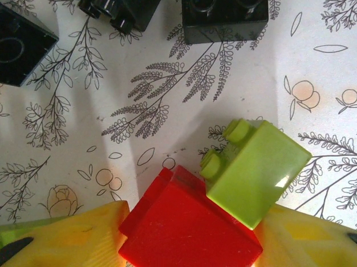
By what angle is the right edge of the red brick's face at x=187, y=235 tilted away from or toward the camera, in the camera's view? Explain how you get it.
Normal (right, down, forward): x=-0.06, y=0.04, z=-1.00
Result: toward the camera by 1°
